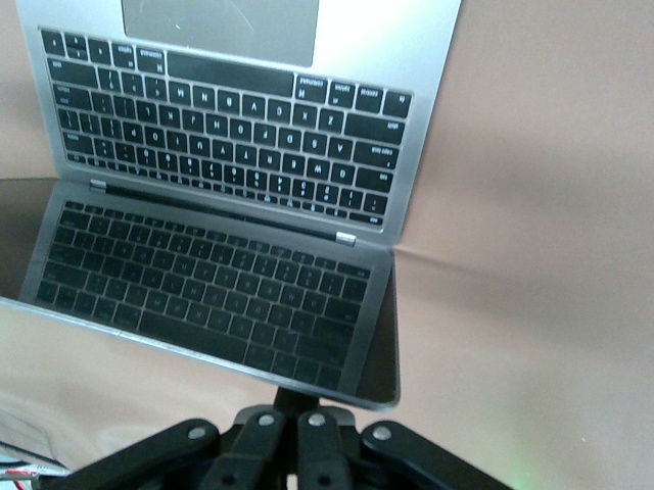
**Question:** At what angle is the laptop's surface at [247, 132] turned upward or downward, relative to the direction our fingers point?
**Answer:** 22 degrees down

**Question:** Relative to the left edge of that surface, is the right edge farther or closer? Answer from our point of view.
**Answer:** Closer

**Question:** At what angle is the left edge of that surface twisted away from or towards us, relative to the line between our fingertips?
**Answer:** 11 degrees away

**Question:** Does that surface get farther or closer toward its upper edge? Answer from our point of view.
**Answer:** Closer

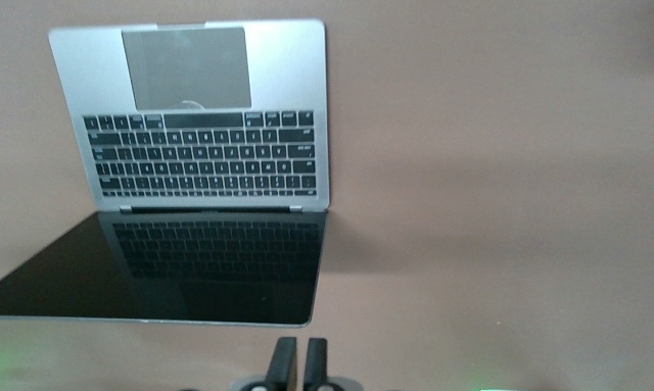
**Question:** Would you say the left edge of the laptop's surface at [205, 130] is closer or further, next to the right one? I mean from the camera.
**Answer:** Further

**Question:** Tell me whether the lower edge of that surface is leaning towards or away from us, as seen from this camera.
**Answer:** Away

